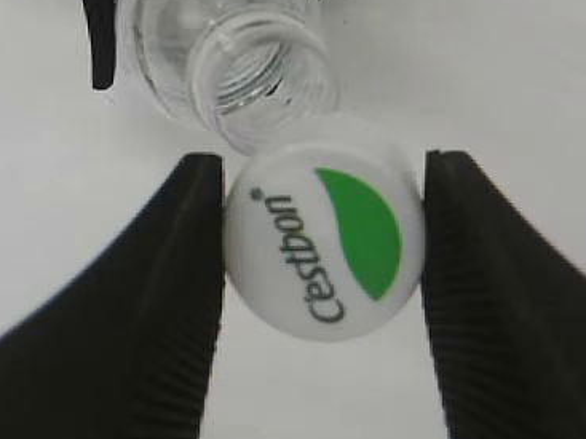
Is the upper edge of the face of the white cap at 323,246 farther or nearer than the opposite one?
nearer

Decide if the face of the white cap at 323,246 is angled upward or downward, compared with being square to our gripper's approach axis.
up

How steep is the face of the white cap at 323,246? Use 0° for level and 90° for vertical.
22 degrees

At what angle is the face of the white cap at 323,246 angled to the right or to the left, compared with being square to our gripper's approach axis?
left by 7 degrees

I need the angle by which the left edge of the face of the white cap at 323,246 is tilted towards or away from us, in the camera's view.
away by 6 degrees

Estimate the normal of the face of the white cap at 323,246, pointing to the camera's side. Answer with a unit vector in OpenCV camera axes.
x=-0.13, y=0.45, z=-0.88

